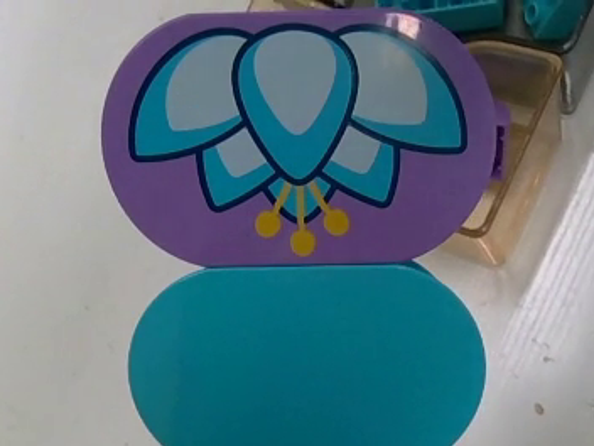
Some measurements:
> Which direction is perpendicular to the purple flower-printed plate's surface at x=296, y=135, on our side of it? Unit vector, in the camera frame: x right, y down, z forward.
(-0.07, 0.03, -1.00)
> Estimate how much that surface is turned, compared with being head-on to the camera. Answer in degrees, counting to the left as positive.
4
